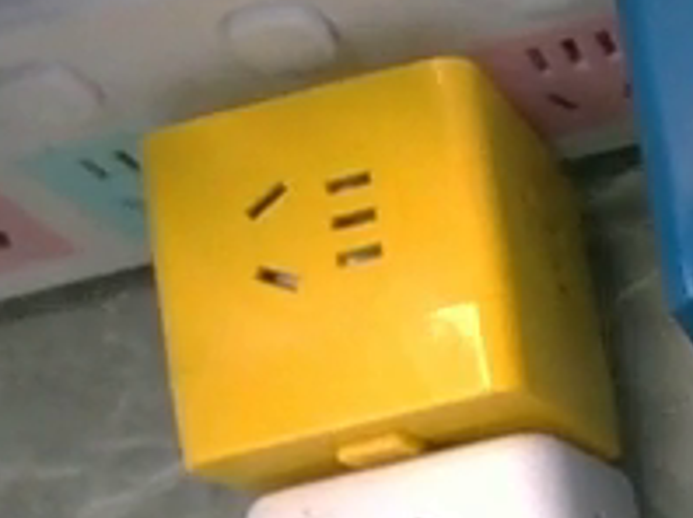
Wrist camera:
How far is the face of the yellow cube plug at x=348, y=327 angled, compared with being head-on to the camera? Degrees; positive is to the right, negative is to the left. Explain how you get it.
Normal (right, down, forward): (-0.43, -0.31, -0.85)
Result: -26
